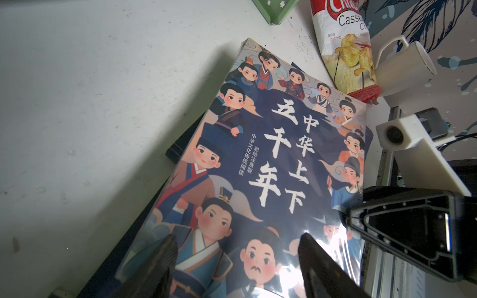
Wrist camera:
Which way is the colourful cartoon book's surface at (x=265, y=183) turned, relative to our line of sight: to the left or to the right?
to the right
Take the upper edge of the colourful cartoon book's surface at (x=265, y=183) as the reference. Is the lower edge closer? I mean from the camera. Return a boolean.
true
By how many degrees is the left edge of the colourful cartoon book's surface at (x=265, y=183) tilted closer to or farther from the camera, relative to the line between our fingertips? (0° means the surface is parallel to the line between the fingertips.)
closer to the camera by 19°
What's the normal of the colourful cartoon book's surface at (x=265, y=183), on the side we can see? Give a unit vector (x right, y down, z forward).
(0.34, -0.34, -0.88)
